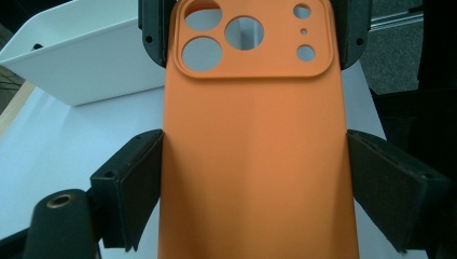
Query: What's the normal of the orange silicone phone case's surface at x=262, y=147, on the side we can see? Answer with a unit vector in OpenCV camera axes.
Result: (-0.01, -0.20, -0.98)
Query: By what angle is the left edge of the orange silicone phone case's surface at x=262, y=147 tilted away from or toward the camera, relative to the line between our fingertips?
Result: 0 deg
